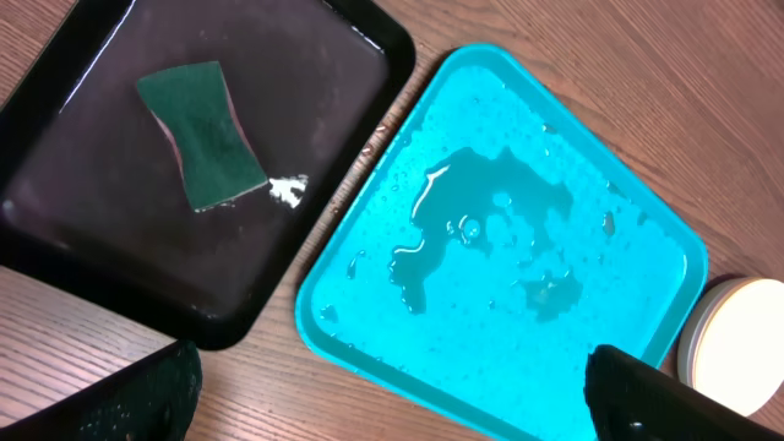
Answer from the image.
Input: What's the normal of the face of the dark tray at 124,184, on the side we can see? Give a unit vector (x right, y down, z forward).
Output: (0.33, 0.14, -0.94)
